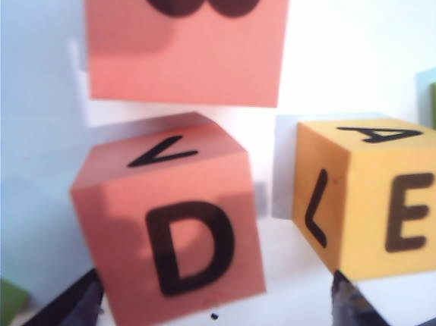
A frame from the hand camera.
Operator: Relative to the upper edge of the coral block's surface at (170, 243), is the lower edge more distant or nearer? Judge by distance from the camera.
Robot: More distant
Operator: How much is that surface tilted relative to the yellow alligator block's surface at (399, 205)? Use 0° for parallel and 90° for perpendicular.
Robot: 1°
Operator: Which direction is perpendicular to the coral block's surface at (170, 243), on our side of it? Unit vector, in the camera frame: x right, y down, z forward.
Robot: [0.13, 0.31, -0.94]
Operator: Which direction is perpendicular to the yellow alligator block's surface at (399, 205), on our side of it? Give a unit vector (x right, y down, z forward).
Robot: [0.11, 0.32, -0.94]
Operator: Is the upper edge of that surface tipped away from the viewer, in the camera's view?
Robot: No
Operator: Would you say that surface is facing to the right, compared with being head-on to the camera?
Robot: Yes
